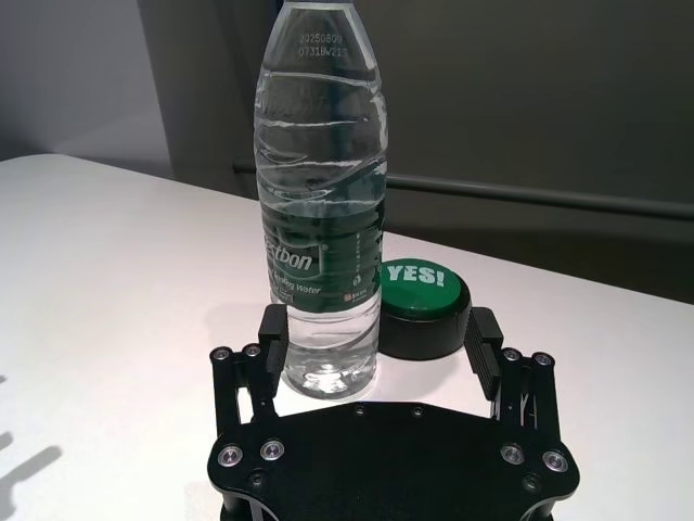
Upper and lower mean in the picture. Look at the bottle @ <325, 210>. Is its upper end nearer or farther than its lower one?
Nearer
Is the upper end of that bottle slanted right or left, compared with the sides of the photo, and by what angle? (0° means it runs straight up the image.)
Left by 1°
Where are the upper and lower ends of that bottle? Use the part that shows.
<320, 0> and <330, 398>
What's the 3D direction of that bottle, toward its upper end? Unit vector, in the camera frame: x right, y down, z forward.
(0.01, -0.82, -0.58)
